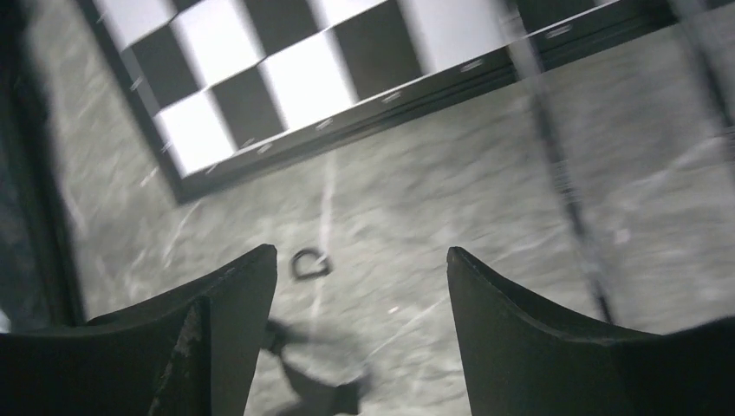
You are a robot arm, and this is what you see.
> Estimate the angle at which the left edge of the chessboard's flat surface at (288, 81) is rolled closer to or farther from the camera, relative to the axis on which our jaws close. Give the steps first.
Normal (right, down, forward): x=-0.24, y=0.31, z=-0.92
Line between the fingertips: x=1.00, y=0.00, z=-0.02
Result: 12° farther
